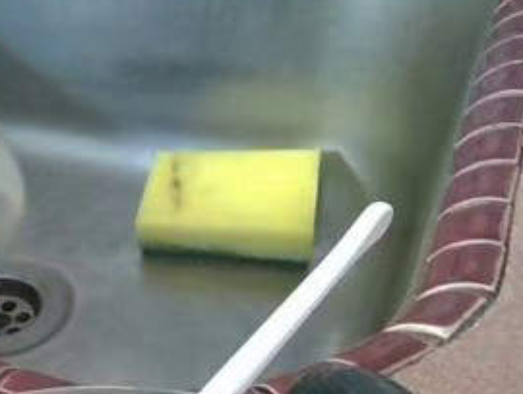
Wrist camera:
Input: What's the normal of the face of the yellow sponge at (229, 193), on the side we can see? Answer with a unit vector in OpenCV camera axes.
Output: [-0.05, -0.68, -0.74]
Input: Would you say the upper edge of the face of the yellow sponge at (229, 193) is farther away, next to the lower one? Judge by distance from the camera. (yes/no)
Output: yes
